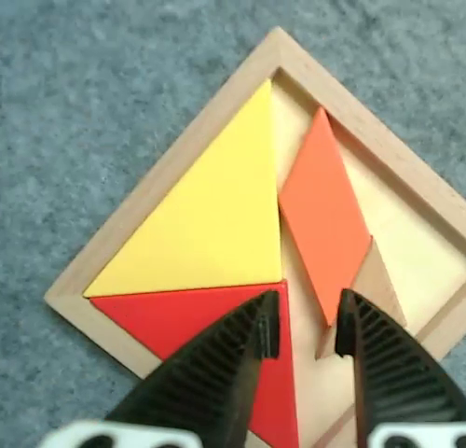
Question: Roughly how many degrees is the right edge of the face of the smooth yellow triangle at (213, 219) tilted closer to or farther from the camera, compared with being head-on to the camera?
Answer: 10° closer to the camera

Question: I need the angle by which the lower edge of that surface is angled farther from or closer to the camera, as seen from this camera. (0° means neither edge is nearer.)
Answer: 5° farther from the camera

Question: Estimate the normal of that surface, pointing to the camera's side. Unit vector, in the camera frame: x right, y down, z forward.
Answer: [-0.14, 0.09, -0.99]

